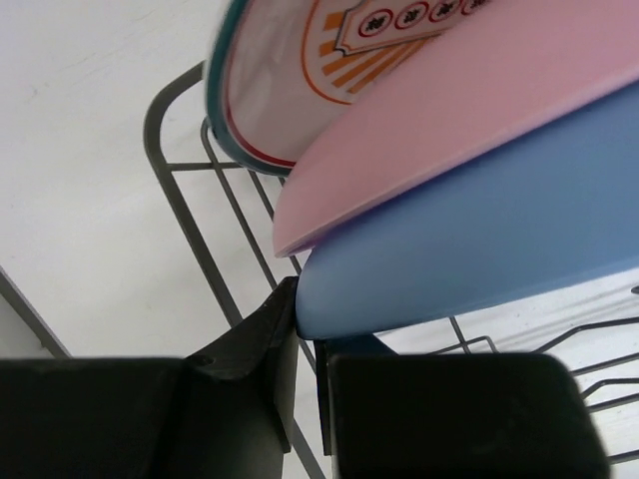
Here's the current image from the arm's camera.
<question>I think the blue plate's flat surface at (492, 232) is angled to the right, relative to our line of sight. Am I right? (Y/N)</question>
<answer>N</answer>
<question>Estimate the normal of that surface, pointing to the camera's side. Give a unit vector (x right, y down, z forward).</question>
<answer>[-0.62, -0.06, -0.78]</answer>
